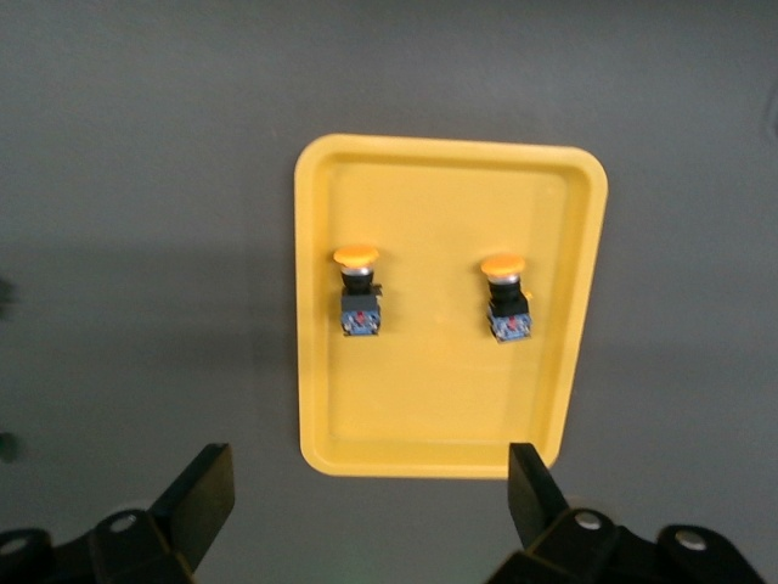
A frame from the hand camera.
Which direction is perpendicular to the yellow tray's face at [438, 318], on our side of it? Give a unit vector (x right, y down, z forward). (0.02, 0.31, -0.95)
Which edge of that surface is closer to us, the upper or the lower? upper
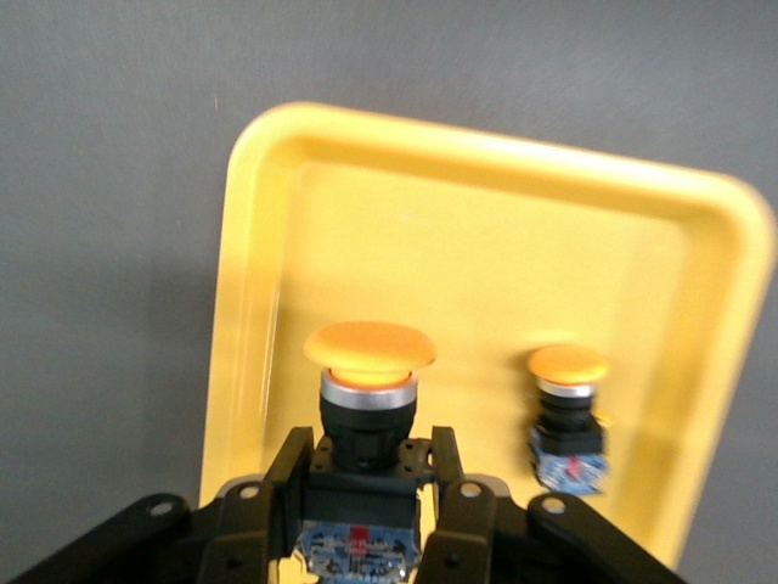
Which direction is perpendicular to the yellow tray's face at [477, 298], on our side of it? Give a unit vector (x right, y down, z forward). (-0.05, 0.19, -0.98)
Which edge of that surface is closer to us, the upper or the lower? upper
